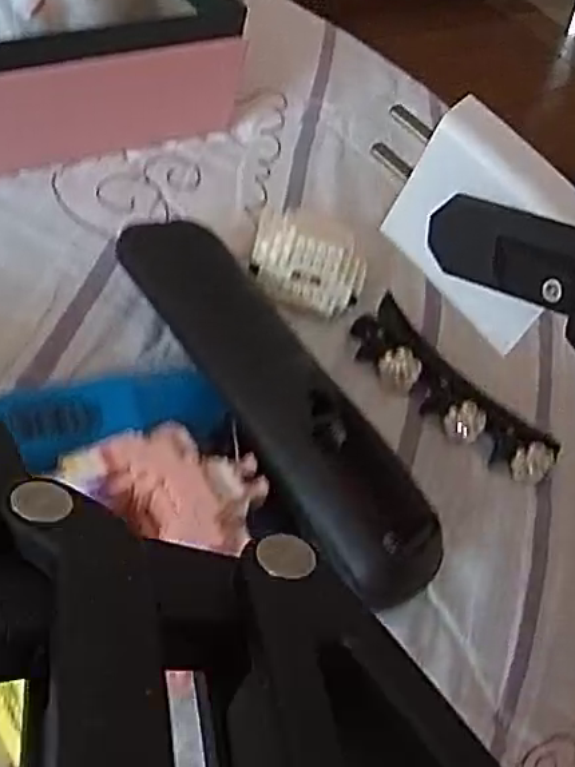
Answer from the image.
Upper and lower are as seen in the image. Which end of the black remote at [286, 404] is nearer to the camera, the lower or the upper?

lower

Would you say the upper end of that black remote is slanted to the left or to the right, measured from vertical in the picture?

left

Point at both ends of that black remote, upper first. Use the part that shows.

[140, 216] and [415, 597]

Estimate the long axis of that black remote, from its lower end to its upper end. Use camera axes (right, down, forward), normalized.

x=-0.58, y=-0.72, z=0.38

